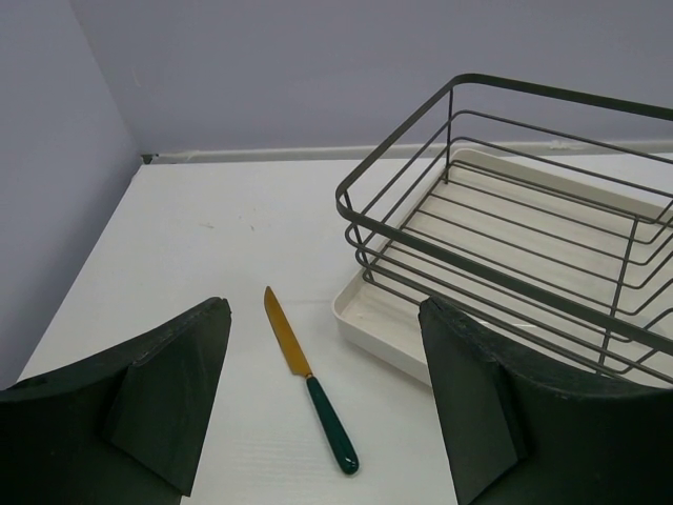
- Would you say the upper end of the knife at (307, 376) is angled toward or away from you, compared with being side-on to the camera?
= Away from me
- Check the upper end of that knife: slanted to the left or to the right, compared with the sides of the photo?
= To the left
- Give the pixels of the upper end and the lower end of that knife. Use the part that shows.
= (262, 289) and (356, 471)
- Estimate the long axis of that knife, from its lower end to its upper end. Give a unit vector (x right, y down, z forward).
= (-0.45, -0.59, 0.67)
